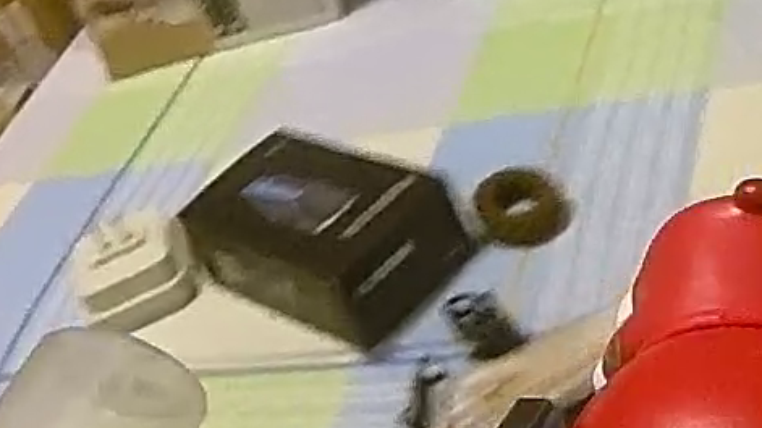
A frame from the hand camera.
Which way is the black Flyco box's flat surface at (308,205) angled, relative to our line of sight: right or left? left
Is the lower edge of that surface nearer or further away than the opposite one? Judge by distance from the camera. nearer
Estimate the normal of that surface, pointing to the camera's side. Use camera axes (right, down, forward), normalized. (-0.34, -0.75, -0.56)
